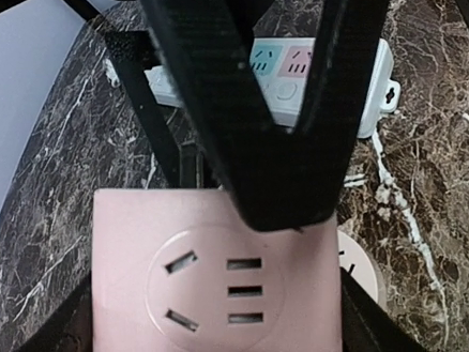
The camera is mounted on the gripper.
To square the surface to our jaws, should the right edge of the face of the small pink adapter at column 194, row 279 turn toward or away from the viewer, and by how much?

0°.

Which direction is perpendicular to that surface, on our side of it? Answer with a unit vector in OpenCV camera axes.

[0.03, -0.19, -0.98]

